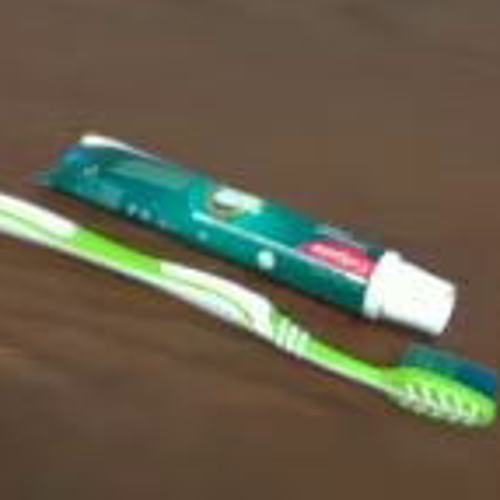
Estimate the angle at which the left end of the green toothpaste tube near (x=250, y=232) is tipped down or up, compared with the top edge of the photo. Up by 22 degrees.
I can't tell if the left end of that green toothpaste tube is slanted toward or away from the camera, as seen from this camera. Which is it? Away from the camera.
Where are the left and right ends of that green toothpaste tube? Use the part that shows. (x=54, y=151) and (x=450, y=314)
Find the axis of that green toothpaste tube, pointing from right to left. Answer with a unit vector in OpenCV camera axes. (-0.86, -0.36, 0.36)
